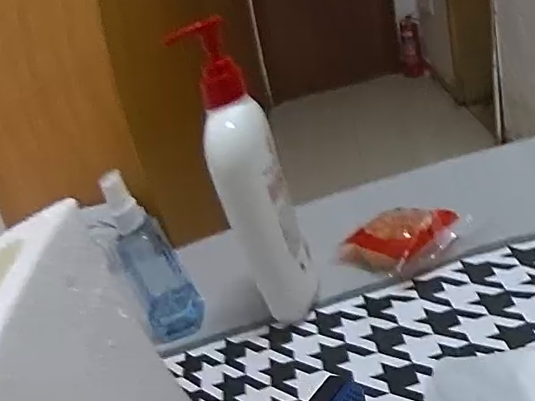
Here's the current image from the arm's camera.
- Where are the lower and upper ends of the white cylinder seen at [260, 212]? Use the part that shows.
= [303, 318] and [227, 103]
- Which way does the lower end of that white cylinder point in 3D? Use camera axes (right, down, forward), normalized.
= x=0.33, y=0.88, z=0.33
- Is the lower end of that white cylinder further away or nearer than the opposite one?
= Further away.
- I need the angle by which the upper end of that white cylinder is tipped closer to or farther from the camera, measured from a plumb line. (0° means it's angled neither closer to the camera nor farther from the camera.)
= 3 degrees farther.
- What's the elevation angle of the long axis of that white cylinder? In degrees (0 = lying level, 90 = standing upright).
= 86 degrees.
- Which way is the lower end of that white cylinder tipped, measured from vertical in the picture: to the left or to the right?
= Right.
